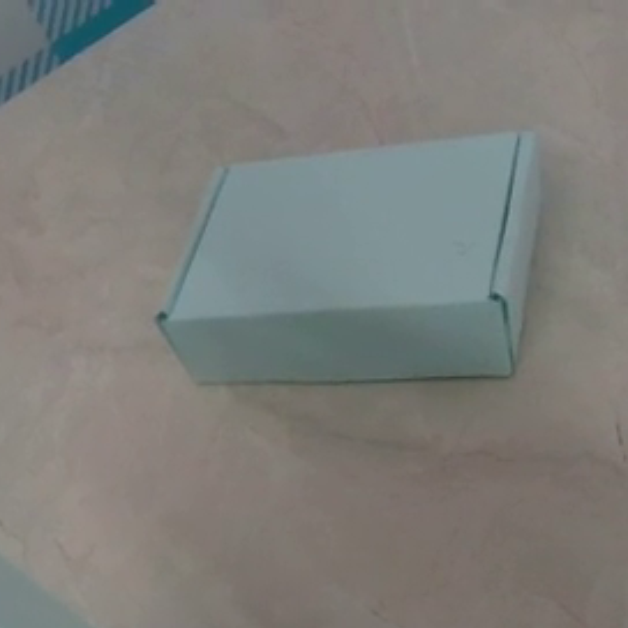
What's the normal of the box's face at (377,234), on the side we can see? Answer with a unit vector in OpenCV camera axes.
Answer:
(-0.31, -0.69, -0.66)
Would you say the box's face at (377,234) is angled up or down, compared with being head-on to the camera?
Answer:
up
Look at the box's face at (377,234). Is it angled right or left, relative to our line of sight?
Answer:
left
